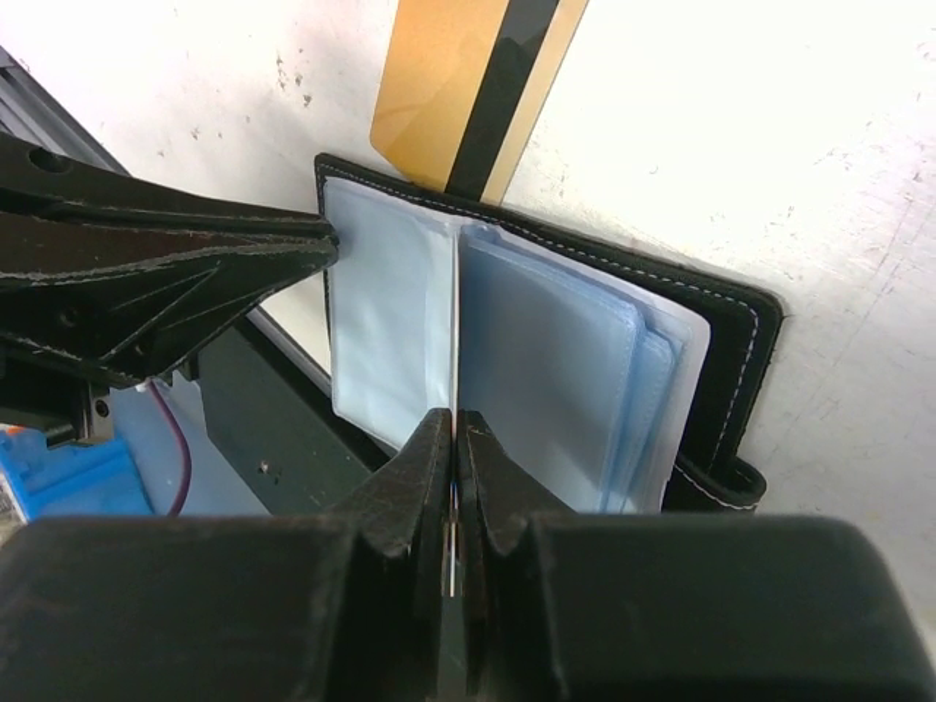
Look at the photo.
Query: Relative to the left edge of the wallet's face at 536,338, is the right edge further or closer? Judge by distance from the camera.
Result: Closer
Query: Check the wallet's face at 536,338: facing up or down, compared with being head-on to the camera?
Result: Down
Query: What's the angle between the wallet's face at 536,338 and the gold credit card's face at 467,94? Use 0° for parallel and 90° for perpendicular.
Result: 3°
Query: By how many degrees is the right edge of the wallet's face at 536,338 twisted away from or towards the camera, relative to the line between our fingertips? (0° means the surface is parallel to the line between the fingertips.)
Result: 46° towards
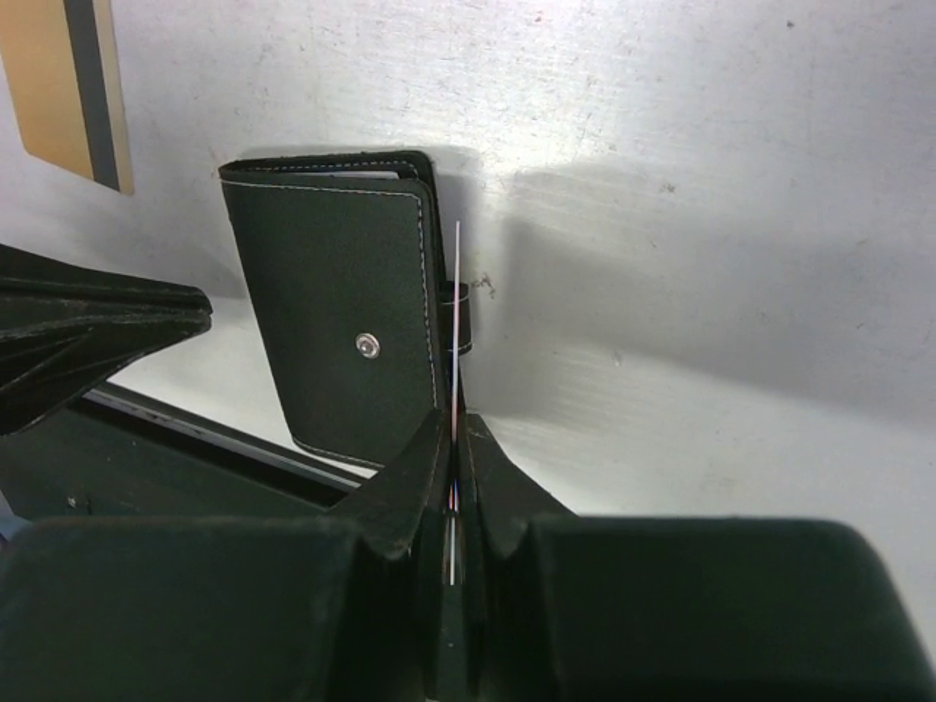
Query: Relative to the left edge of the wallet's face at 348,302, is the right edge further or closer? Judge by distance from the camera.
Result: Closer
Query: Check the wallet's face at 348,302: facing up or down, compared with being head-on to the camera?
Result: Down
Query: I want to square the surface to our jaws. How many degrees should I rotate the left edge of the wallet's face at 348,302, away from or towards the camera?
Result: Turn it 26° towards the camera
